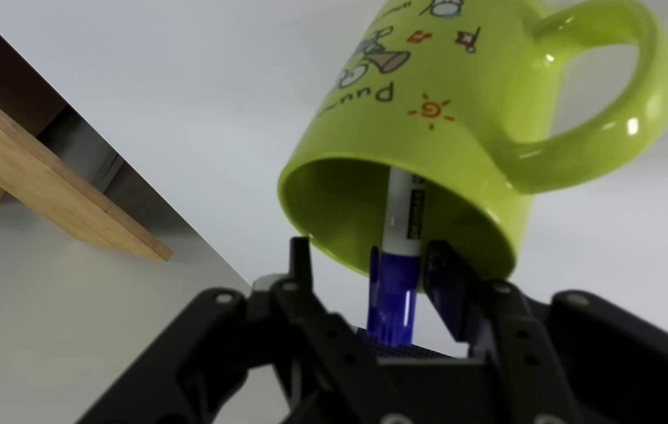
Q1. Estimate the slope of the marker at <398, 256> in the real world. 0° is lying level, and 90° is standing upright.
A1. 49 degrees

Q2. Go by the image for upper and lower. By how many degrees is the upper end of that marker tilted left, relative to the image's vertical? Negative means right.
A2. -7

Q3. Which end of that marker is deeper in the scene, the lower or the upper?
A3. The lower end

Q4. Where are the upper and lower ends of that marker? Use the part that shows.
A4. <409, 169> and <387, 345>

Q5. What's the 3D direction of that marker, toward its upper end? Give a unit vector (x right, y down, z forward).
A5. x=0.10, y=-0.98, z=-0.15

